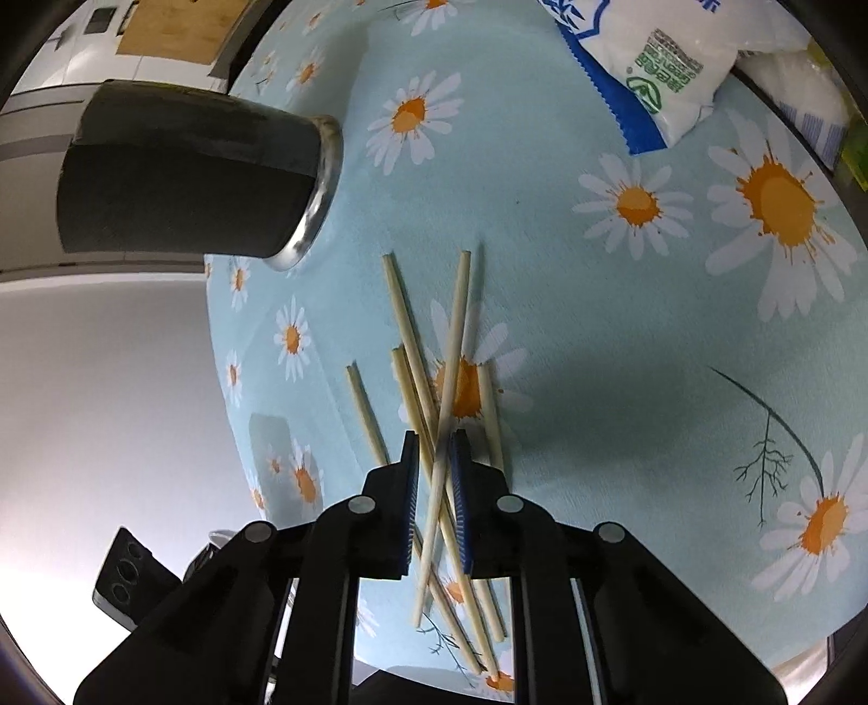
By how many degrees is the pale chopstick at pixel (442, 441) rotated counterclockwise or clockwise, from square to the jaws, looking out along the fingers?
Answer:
6° CW.
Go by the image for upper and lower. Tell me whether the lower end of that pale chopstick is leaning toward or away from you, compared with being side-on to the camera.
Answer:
Away.
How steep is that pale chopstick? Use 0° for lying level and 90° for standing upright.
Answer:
1°.
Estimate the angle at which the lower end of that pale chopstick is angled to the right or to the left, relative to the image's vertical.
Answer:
7° left.
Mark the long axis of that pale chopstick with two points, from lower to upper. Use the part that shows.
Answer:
(415, 627) and (465, 251)
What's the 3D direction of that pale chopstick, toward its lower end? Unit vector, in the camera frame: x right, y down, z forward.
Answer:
x=-0.11, y=0.98, z=0.14
